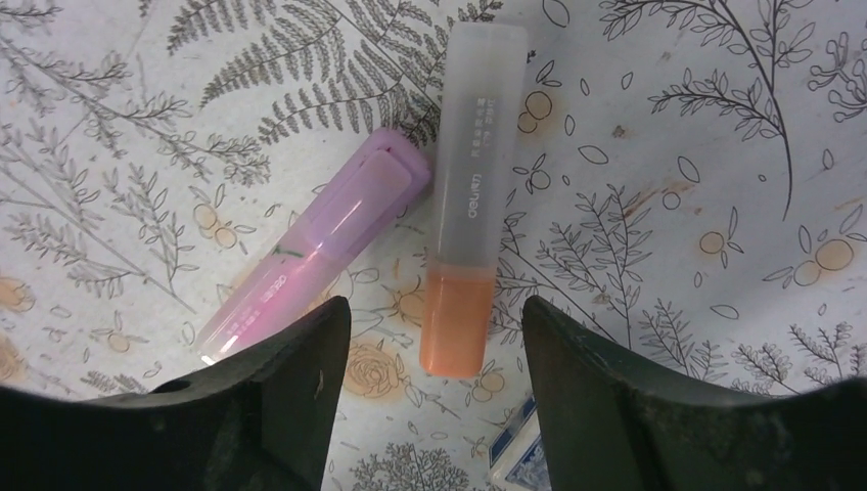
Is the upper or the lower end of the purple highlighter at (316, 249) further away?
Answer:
Lower
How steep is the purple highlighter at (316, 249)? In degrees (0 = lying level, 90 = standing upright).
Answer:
2°
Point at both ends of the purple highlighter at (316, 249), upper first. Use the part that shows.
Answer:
(414, 146) and (208, 364)
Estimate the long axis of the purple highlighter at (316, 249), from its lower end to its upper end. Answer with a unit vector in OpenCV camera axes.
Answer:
(0.69, -0.63, -0.35)
